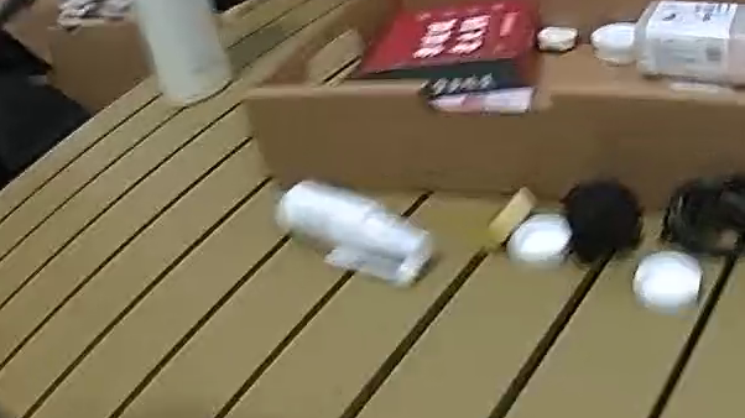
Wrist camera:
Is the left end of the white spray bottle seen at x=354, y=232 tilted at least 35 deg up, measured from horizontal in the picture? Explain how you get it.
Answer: Ends: left x=280, y=196; right x=428, y=268
Result: no
